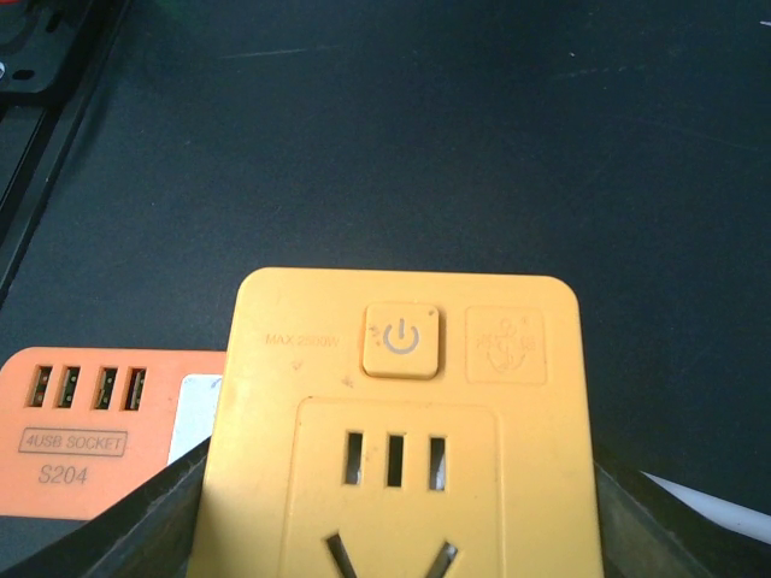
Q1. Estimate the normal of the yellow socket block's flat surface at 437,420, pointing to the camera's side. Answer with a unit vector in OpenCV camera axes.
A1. x=-0.05, y=-0.38, z=-0.92

